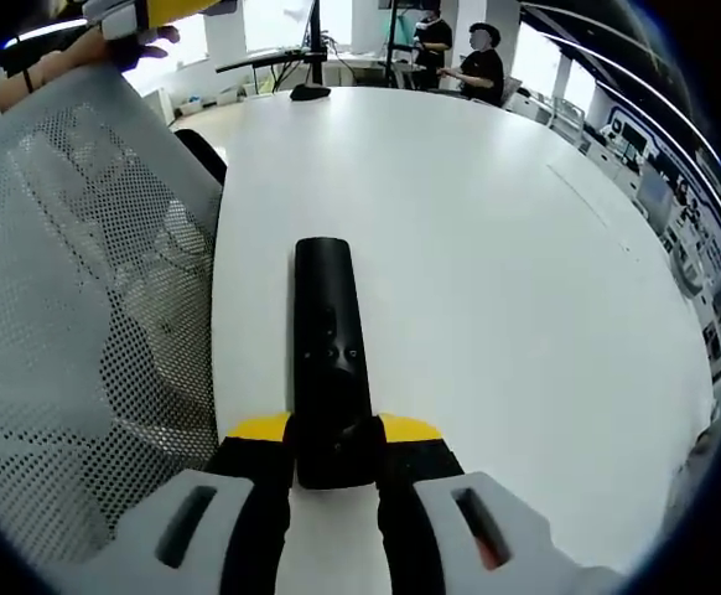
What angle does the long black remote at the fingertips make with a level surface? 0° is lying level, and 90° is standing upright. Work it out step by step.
Ends: upper (x=322, y=238); lower (x=336, y=488)
Axis, lower to upper (right, down, forward): (-0.11, -0.85, 0.52)
Up: (0.08, -0.56, -0.83)
Result: 2 degrees
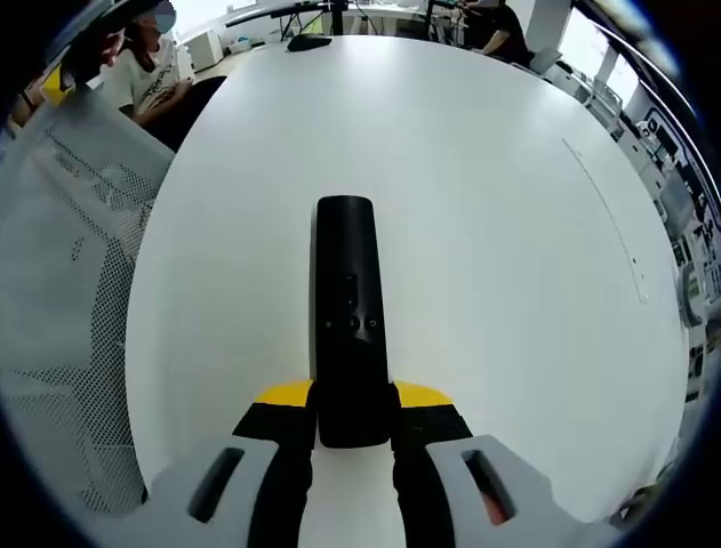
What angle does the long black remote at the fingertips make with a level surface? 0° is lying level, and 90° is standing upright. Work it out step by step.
Ends: lower (x=358, y=447); upper (x=342, y=196)
Axis, upper to lower (right, down, forward): (0.07, 0.92, -0.38)
Up: (0.03, -0.37, -0.93)
Result: 1 degree
